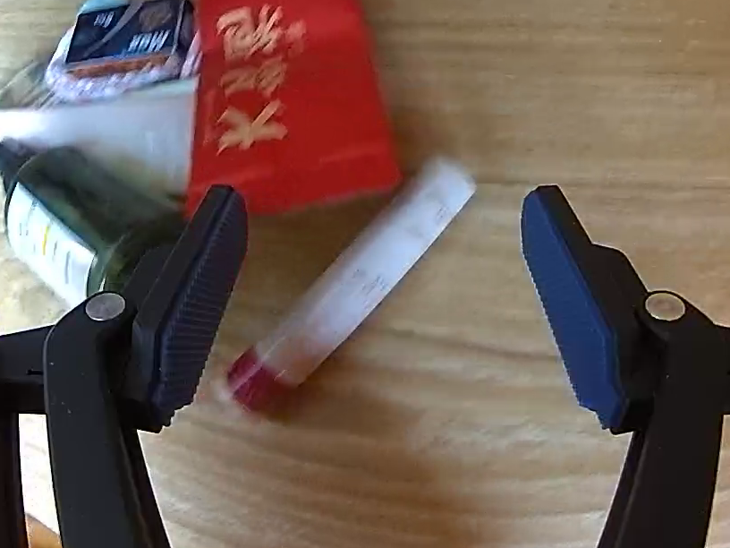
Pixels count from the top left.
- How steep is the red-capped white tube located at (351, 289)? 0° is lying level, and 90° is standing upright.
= 3°
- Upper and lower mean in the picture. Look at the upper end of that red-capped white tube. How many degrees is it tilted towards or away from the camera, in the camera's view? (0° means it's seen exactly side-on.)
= away from the camera by 4°
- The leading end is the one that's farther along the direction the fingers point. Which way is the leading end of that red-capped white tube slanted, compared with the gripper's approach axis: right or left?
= right
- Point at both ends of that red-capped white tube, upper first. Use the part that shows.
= (461, 166) and (237, 405)
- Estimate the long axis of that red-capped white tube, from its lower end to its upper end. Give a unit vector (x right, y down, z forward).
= [0.66, -0.74, 0.11]
